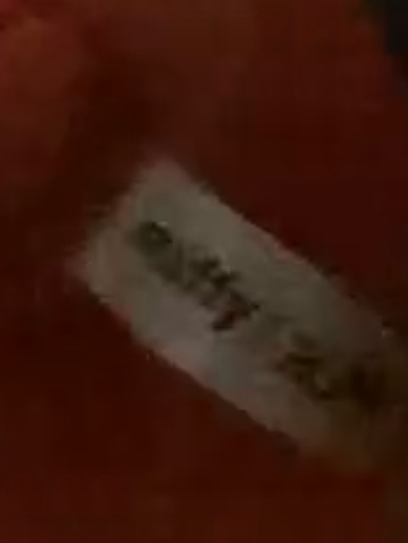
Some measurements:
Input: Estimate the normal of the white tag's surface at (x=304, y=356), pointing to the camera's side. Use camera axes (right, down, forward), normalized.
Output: x=0.23, y=0.12, z=-0.97
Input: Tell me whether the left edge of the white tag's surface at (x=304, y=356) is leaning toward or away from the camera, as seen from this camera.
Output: toward
